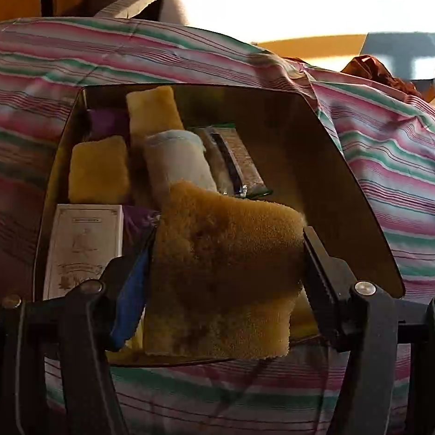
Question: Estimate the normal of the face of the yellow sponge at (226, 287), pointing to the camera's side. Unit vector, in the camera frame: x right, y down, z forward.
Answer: [0.10, -0.12, -0.99]

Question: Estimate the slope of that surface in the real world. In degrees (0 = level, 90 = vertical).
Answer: 25°.

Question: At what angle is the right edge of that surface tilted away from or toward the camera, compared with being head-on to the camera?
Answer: Away from the camera by 8°.

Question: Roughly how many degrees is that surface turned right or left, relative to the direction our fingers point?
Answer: Right by 8°.

